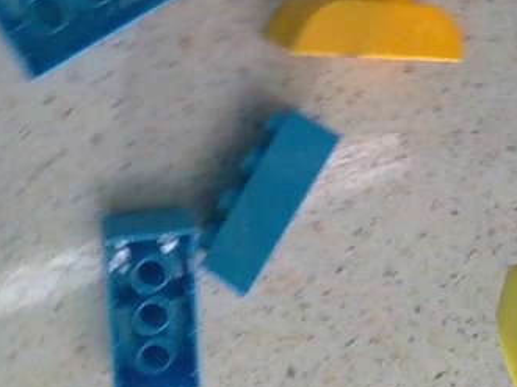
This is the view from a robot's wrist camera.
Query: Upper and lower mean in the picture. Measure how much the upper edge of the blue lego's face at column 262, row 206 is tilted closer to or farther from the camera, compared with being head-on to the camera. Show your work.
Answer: Normal (right, down, forward): (-0.14, 0.10, -0.98)
Result: 7 deg closer
